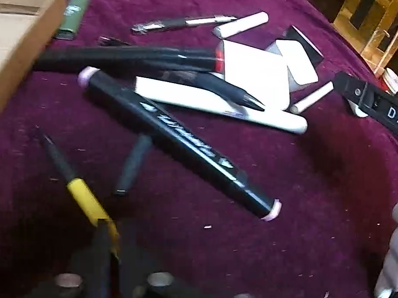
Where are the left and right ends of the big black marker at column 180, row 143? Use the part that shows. column 79, row 74 and column 275, row 217
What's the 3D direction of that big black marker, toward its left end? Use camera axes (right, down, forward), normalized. [-0.81, -0.59, -0.06]
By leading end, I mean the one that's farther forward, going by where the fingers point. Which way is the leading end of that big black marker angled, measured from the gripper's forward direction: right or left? left
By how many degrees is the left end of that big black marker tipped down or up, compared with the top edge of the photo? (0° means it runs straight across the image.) 36° up
